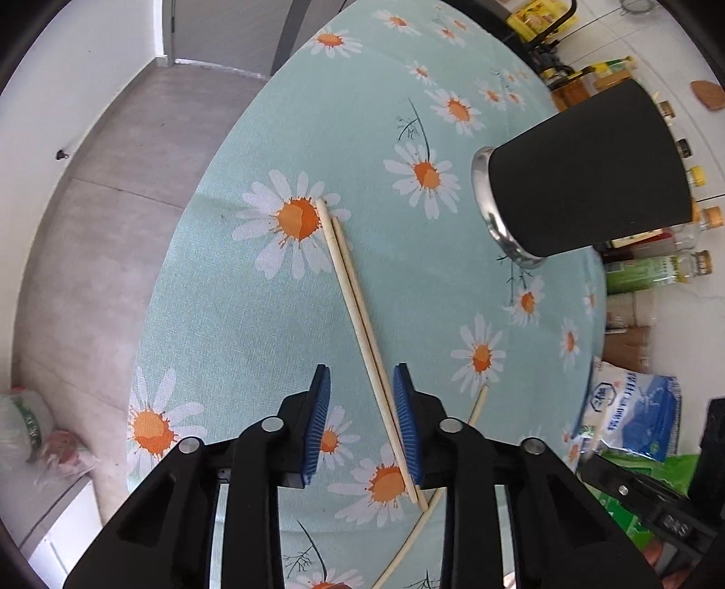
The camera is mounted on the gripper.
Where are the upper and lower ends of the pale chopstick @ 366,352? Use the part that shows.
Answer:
319,199 and 415,503
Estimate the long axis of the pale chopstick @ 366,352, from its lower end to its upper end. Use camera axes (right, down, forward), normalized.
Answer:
(-0.29, -0.96, -0.01)
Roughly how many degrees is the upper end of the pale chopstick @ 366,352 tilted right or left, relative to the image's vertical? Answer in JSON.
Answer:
{"direction": "left", "degrees": 17}
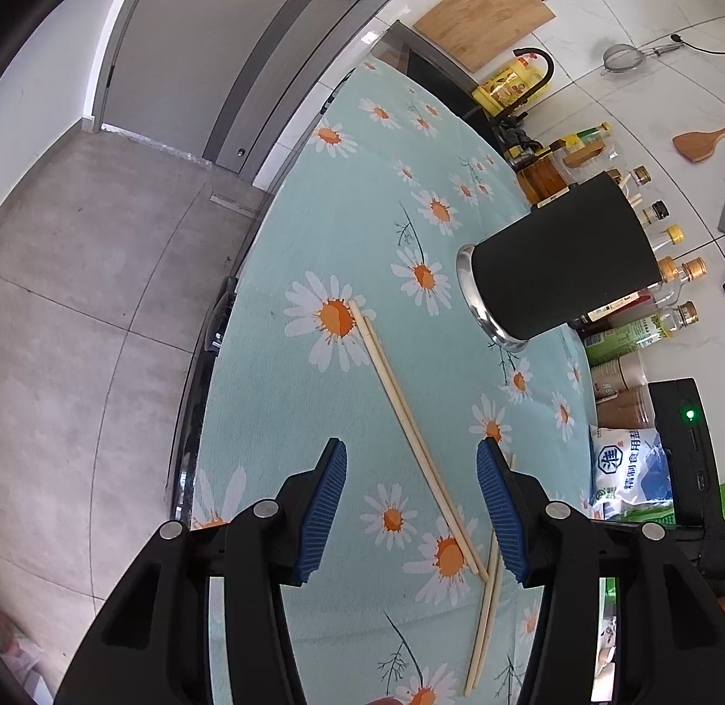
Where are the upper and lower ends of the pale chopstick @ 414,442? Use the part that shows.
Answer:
351,299 and 482,582
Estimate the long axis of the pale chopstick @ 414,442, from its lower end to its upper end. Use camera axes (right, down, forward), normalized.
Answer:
(-0.40, -0.91, 0.12)
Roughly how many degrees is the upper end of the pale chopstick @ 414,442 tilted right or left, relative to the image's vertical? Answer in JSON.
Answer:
{"direction": "left", "degrees": 25}
